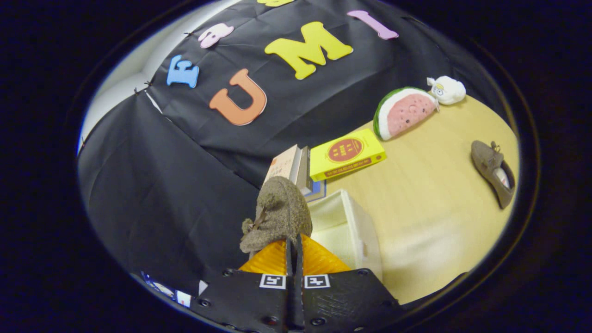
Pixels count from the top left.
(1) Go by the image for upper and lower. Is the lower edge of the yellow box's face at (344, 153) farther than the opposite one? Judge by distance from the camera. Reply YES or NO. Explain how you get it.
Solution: Normal (right, down, forward): [-0.50, -0.64, -0.59]
Result: NO
